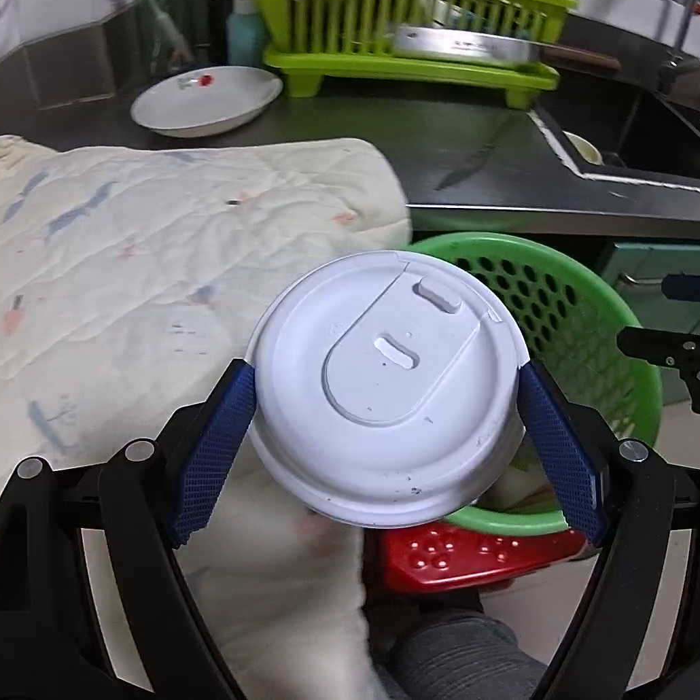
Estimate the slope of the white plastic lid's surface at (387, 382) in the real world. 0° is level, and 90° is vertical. 12°
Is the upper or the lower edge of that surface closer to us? lower
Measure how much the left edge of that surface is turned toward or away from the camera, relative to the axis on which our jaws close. 0°
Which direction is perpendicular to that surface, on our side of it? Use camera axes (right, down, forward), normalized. (-0.05, -0.36, -0.93)
